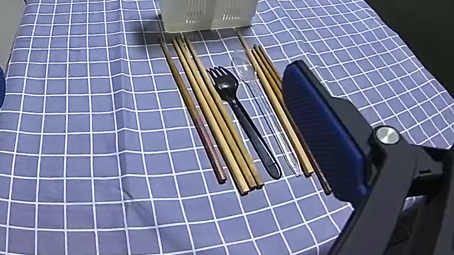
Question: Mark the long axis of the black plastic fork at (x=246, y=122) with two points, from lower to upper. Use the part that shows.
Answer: (x=278, y=178) and (x=214, y=65)

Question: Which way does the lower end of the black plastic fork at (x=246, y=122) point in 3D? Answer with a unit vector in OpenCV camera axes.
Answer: [0.41, 0.80, -0.45]

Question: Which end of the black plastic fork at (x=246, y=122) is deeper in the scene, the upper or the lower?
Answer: upper

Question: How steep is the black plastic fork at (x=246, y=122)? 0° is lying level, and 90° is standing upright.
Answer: 1°

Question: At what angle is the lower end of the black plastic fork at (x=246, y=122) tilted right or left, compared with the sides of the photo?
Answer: right by 29°

